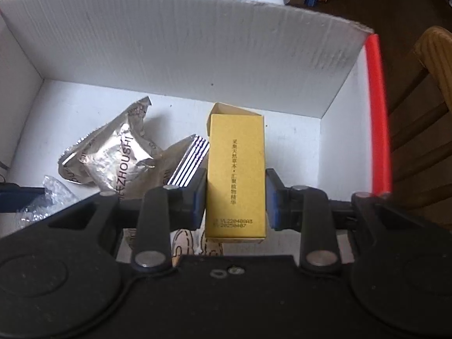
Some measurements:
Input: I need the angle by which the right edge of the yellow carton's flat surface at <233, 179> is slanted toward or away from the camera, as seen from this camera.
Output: 4° away from the camera
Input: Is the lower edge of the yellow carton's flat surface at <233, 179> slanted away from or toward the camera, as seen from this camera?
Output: Toward the camera
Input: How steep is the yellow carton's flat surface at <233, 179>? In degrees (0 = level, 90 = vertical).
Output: 2°
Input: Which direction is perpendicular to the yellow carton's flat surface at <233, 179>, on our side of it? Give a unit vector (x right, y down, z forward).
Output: [0.05, -0.31, -0.95]
